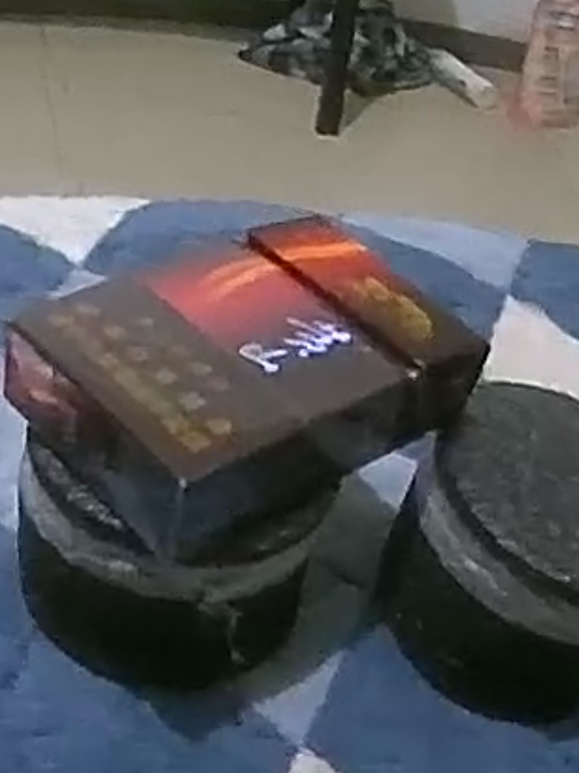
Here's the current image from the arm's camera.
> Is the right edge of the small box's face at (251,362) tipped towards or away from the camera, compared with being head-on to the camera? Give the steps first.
Normal (right, down, forward): (0.23, -0.72, -0.65)
Result: away
